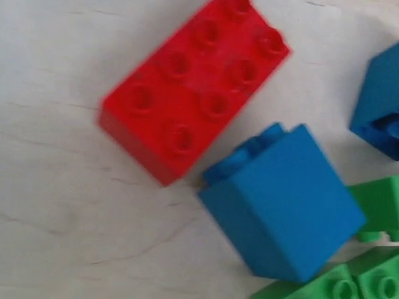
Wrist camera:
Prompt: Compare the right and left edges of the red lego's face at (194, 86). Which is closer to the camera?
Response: Left.

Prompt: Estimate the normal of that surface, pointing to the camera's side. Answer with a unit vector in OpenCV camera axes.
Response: (0.33, -0.25, -0.91)

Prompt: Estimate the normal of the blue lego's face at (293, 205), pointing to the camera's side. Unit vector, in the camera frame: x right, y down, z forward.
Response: (0.31, -0.25, -0.92)

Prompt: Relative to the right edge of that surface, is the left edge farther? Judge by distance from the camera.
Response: No.

